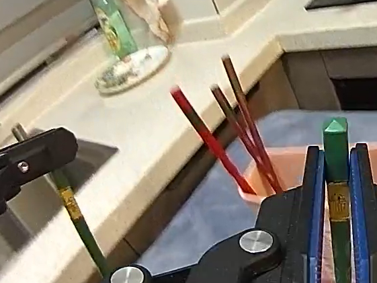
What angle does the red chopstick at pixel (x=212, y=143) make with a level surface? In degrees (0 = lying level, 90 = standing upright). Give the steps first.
Ends: upper (x=172, y=88); lower (x=253, y=196)
Axis, lower to upper (right, down, forward): x=-0.56, y=-0.73, z=-0.38
Up: x=-0.44, y=-0.76, z=-0.49
Result: 81°
